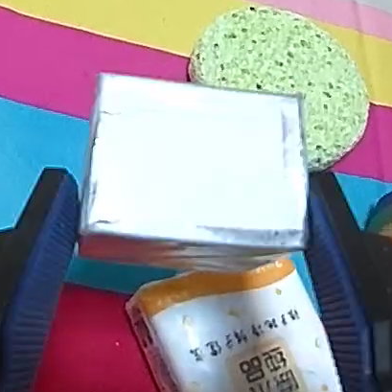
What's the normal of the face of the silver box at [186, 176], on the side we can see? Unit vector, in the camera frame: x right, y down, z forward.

x=0.23, y=-0.24, z=-0.94

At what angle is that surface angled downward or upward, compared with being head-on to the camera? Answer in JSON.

{"direction": "up", "degrees": 16}

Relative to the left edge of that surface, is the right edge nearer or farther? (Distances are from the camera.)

farther

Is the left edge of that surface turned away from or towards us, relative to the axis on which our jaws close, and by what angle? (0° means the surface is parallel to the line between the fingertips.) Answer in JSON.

{"direction": "towards", "degrees": 12}

